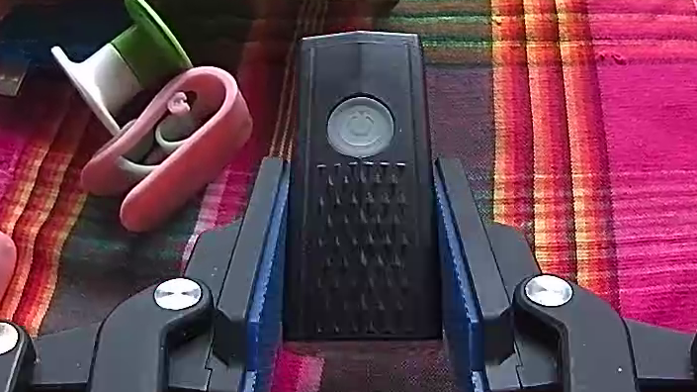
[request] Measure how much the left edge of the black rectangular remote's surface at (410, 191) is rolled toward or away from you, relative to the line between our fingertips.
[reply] 5° away from me
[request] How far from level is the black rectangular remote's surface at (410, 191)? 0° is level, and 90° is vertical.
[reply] 6°
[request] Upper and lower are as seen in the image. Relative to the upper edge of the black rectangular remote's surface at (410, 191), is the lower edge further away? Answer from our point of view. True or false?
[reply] false
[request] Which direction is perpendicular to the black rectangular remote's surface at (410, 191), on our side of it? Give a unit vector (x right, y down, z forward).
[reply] (-0.09, -0.34, -0.94)
